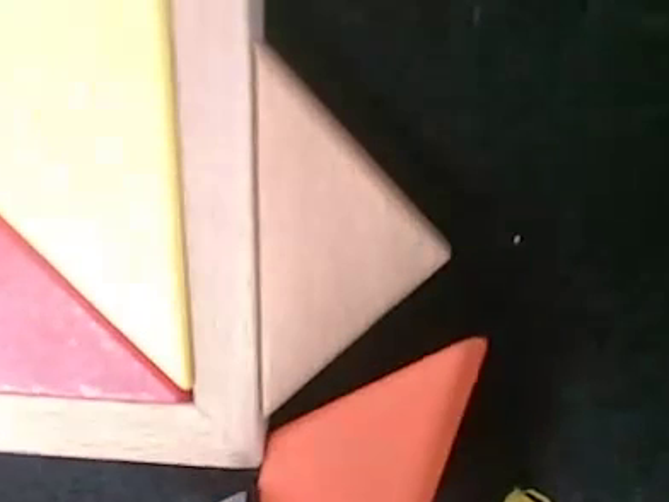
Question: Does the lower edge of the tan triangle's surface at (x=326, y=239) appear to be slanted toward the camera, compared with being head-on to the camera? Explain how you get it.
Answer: Normal (right, down, forward): x=-0.07, y=0.22, z=-0.97
Result: no

